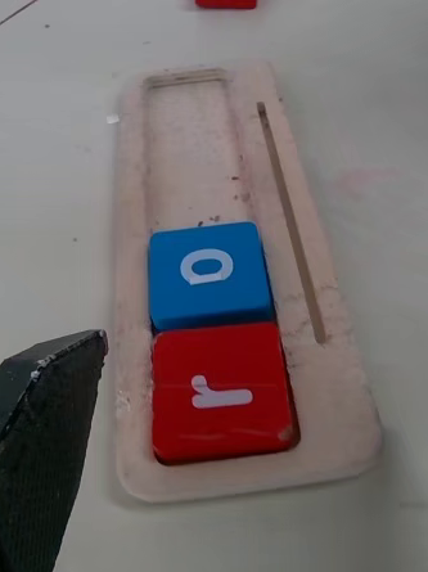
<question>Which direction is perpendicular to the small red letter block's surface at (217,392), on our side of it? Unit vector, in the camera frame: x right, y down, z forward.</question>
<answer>(-0.07, -0.62, -0.78)</answer>
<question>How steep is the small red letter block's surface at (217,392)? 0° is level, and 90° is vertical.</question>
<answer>2 degrees</answer>
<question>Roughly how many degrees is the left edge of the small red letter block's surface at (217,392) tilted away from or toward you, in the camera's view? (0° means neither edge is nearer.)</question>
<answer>4 degrees away from me</answer>
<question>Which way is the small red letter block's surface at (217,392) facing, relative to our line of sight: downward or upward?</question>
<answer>Upward</answer>
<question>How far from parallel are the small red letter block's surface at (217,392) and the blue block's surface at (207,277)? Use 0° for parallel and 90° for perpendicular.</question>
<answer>1 degree</answer>
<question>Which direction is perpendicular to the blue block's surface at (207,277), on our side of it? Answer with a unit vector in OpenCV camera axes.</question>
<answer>(-0.06, -0.63, -0.78)</answer>
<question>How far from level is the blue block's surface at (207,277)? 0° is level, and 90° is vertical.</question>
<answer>2 degrees</answer>
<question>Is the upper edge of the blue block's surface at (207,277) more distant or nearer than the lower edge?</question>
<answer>More distant</answer>
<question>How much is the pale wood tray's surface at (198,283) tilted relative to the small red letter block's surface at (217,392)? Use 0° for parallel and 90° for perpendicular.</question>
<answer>2 degrees</answer>
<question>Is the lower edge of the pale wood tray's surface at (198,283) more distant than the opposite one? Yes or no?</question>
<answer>No</answer>
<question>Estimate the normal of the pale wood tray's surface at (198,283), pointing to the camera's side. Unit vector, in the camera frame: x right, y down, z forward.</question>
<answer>(-0.03, -0.61, -0.79)</answer>
